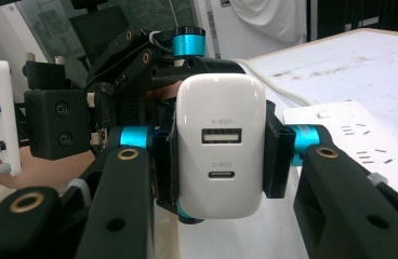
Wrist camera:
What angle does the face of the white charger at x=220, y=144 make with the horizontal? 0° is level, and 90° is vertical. 64°
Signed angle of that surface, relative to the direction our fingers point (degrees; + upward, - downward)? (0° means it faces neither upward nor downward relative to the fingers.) 15
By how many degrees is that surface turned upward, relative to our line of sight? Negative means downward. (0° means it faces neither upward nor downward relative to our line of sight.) -7
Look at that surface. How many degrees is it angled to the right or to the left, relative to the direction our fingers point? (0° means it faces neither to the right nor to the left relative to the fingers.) 0°
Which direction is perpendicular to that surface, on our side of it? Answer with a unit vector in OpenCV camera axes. (0.02, 0.06, -1.00)
